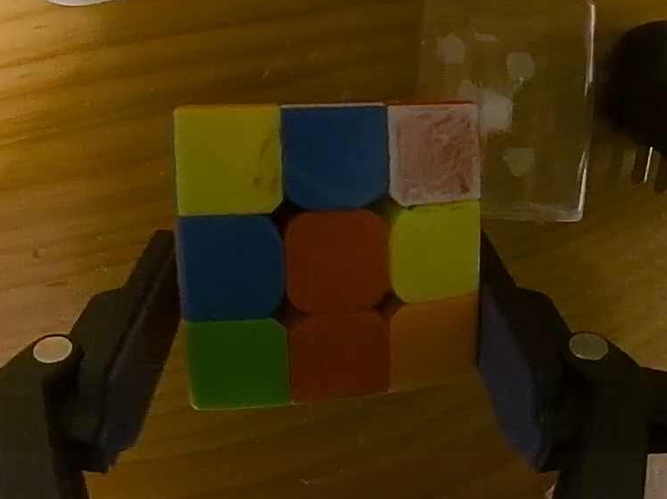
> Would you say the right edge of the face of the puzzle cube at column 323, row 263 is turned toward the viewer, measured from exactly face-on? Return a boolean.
False
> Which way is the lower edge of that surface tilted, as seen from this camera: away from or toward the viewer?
Away from the viewer
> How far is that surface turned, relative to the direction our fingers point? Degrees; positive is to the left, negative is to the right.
-8
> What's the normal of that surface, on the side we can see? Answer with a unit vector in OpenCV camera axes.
x=0.18, y=0.22, z=-0.96
